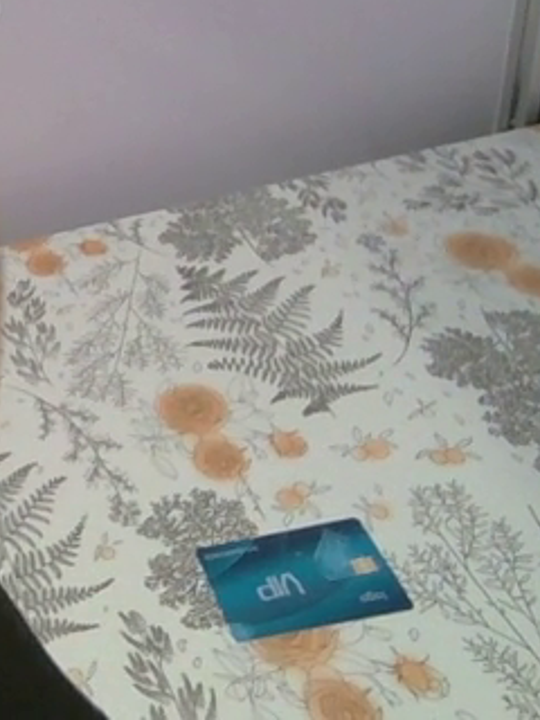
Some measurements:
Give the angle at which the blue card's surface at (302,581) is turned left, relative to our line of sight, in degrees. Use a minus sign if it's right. -5
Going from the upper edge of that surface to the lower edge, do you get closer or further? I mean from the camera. closer
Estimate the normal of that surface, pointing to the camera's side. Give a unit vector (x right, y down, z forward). [0.04, -0.72, -0.69]
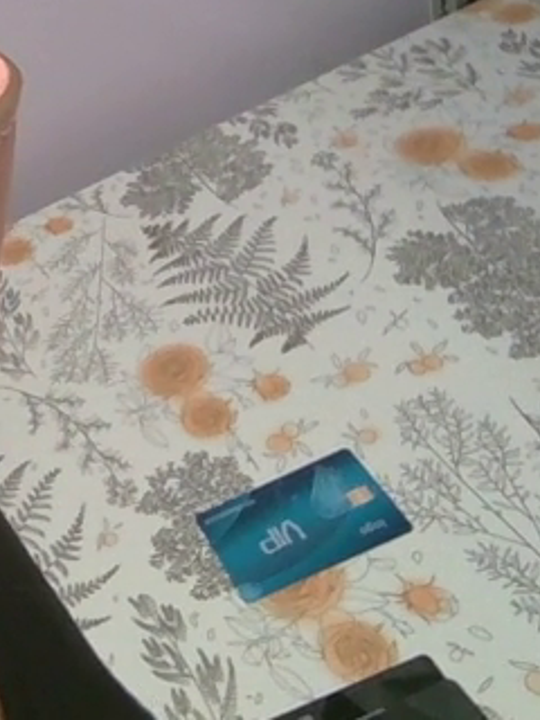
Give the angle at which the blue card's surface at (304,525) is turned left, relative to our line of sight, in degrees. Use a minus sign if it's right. 8
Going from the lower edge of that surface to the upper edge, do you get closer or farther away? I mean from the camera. farther away
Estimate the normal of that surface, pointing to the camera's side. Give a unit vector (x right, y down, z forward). [-0.15, -0.66, -0.74]
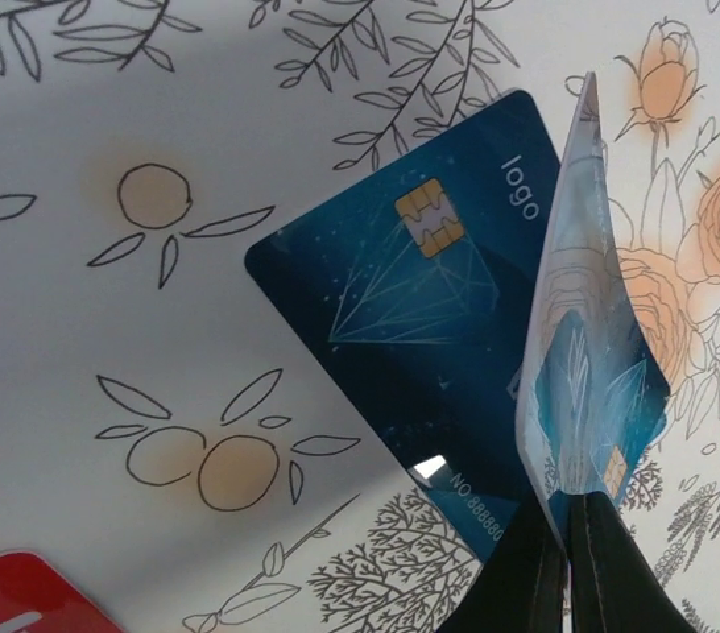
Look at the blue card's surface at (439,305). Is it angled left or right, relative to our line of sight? right
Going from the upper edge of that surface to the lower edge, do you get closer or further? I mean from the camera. further
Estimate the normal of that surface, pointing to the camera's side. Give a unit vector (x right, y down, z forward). [0.25, 0.25, -0.94]
